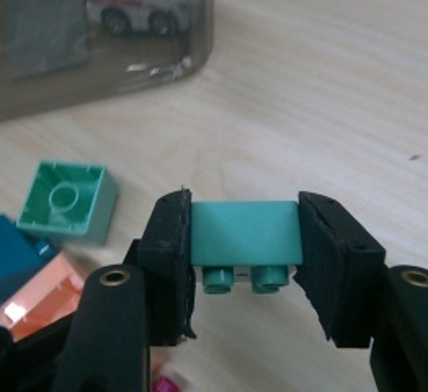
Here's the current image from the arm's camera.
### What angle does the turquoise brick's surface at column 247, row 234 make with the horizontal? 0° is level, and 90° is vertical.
4 deg

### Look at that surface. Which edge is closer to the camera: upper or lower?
The lower edge

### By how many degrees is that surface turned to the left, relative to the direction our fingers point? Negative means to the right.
0

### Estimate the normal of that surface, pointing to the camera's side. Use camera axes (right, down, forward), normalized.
[0.01, -0.39, -0.92]

